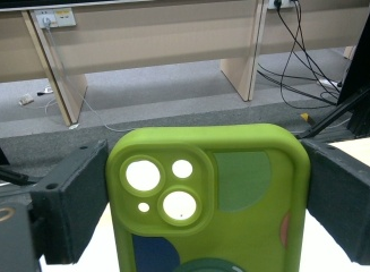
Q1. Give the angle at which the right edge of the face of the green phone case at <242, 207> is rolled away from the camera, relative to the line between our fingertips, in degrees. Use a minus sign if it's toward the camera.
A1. -1

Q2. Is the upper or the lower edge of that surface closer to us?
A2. upper

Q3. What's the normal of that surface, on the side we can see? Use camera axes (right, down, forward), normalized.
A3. x=-0.01, y=0.20, z=-0.98

